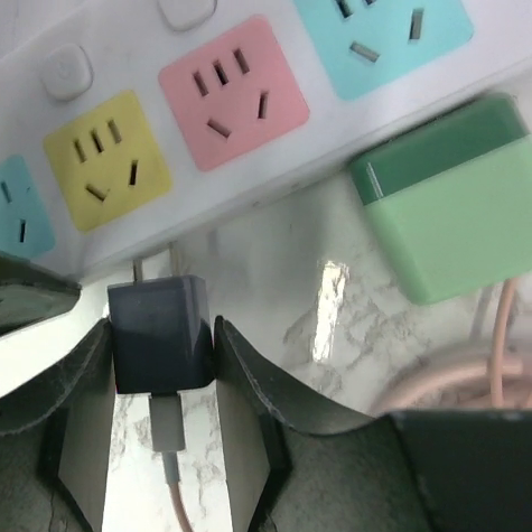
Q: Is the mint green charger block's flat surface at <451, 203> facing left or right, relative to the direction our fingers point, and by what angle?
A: Left by 16°
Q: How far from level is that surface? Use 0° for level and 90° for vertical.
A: 3°
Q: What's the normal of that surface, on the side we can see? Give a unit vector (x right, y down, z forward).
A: (-0.01, 0.16, -0.99)
